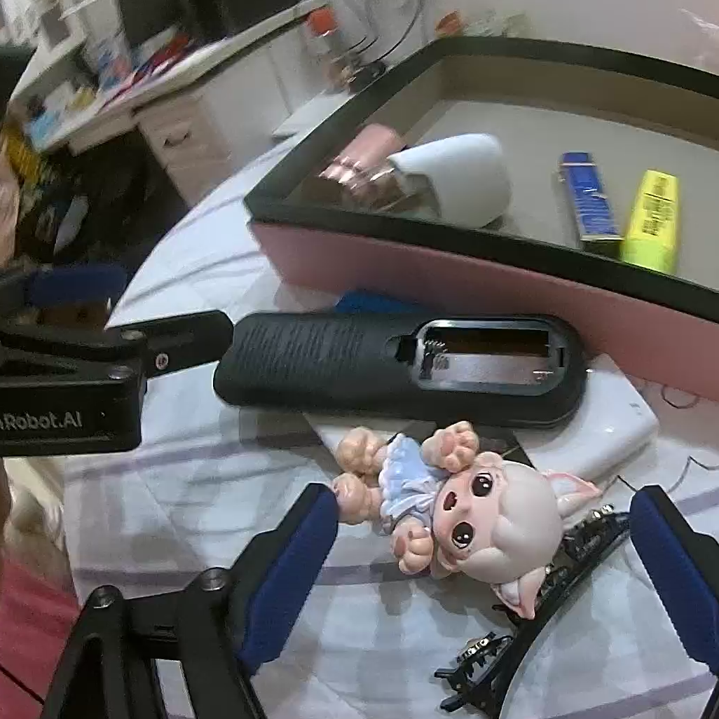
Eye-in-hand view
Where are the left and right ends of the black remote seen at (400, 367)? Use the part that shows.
(214, 357) and (587, 378)
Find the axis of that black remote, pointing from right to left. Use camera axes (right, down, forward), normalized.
x=-0.92, y=-0.05, z=0.38
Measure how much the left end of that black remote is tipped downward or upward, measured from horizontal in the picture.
3° upward
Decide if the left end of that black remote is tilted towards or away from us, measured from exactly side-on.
away from us
